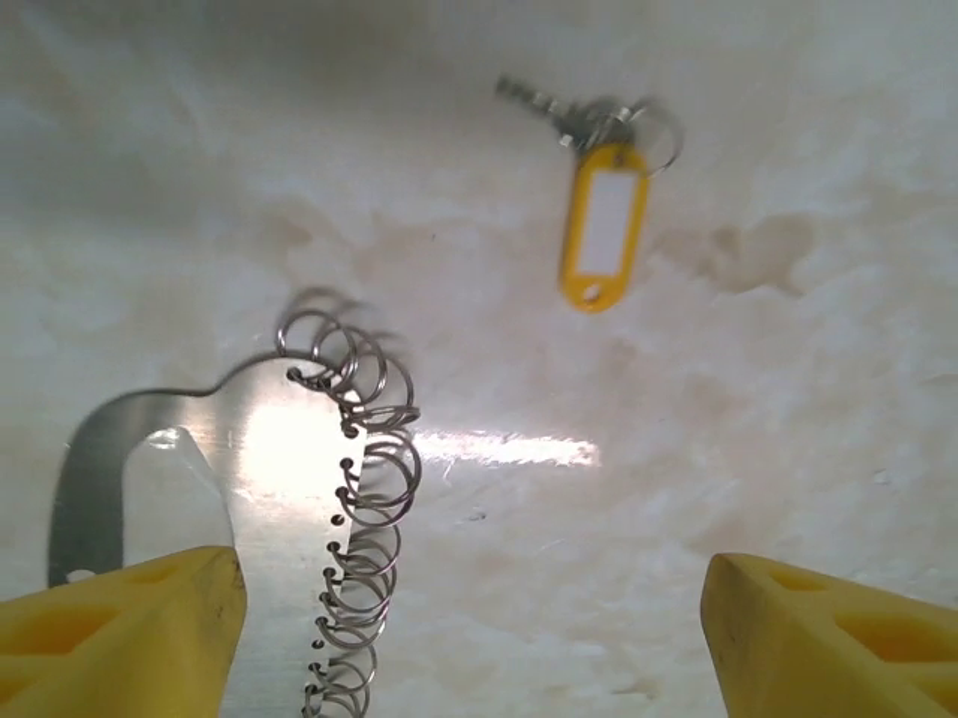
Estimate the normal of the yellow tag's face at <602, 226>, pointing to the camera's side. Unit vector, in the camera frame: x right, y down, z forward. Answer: (0.28, 0.37, -0.89)
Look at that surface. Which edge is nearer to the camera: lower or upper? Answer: the upper edge
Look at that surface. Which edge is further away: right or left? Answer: the right edge
